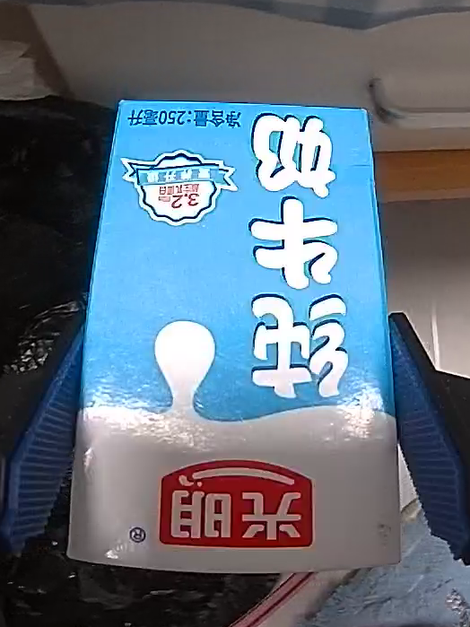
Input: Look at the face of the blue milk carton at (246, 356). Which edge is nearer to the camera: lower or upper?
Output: The lower edge
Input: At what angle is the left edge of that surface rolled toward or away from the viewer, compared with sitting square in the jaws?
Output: Toward the viewer by 2°
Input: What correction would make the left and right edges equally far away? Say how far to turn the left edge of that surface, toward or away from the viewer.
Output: Turn it away from the viewer by 3°
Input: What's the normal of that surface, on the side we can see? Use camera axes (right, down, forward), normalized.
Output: (0.03, -0.30, -0.95)
